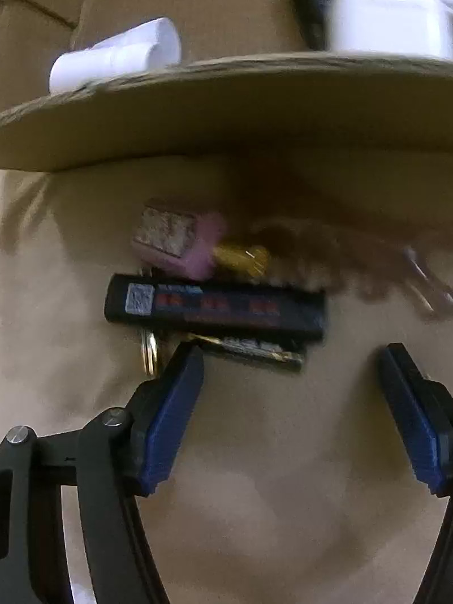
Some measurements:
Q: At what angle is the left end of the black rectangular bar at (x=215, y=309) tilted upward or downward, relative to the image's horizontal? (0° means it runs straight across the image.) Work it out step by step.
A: Ends: left (x=105, y=297); right (x=325, y=318)
Result: 5 degrees up
